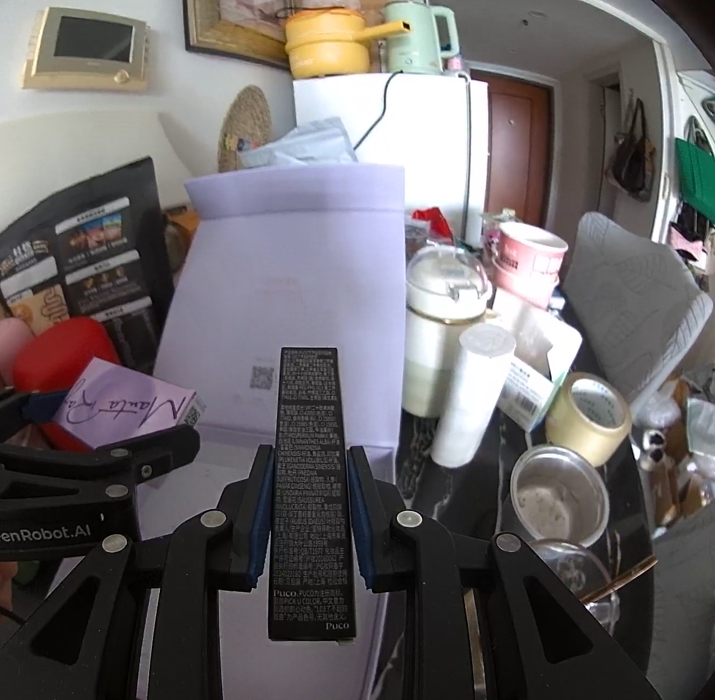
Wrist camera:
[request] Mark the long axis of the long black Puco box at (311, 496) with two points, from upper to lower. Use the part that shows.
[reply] (312, 348) and (311, 642)
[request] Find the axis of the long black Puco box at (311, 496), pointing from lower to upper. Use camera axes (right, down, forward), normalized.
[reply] (-0.09, -0.69, 0.72)
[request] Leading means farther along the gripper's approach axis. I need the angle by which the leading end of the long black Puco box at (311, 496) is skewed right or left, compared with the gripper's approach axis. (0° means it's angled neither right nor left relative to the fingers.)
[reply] 0 deg
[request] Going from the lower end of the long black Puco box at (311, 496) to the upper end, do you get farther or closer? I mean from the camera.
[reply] Farther
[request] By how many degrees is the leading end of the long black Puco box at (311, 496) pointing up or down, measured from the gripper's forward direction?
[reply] 31 deg up
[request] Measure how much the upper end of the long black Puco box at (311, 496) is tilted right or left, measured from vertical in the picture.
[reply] 0 deg
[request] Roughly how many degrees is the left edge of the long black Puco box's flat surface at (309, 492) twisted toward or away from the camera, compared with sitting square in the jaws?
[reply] 3 deg away
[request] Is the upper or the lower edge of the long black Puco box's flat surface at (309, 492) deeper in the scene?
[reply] Upper
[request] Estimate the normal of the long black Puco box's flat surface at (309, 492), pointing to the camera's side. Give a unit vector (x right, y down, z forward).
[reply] (0.06, -0.73, -0.69)
